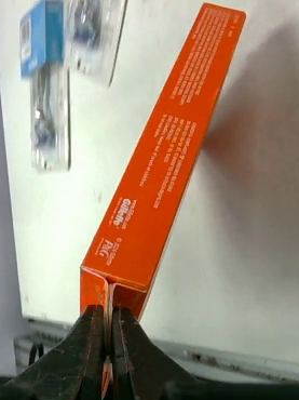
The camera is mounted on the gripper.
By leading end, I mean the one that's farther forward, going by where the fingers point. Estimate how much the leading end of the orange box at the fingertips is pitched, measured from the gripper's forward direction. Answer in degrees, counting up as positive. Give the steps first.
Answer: Ends: upper (225, 5); lower (99, 318)
Axis, lower to upper (right, down, forward): (0.29, -0.73, 0.62)
Fingers: (-0.06, -0.67, 0.74)
Result: 9
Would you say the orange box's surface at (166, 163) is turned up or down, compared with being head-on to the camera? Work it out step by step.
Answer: Normal (right, down, forward): (0.03, -0.64, -0.77)
Result: Up
